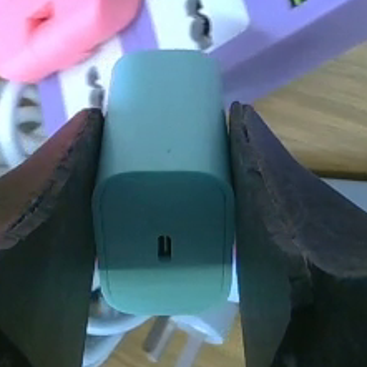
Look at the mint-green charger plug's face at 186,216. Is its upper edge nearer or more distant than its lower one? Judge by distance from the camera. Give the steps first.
Normal (right, down, forward): (0.00, 0.62, -0.78)
Result: nearer
